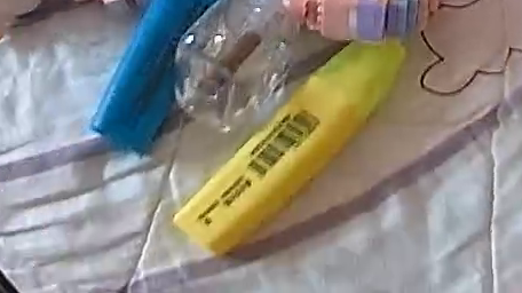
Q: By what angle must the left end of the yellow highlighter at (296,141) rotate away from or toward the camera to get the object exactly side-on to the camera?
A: Turn it away from the camera by 7 deg
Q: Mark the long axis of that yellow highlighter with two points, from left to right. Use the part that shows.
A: (188,235) and (397,38)
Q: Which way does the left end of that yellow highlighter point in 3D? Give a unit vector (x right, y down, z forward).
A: (-0.70, 0.71, -0.08)
